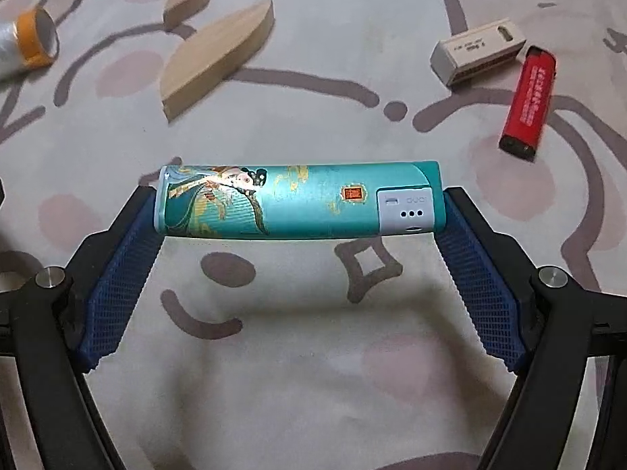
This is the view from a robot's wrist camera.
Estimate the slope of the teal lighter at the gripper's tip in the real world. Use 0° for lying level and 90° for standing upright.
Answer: 4 degrees
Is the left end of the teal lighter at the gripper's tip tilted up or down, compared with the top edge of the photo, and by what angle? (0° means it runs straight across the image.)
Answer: 1 degree down
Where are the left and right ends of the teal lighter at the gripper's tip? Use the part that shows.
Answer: (154, 201) and (444, 196)
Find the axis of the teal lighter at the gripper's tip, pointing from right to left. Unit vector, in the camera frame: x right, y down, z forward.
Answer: [-1.00, 0.02, -0.02]
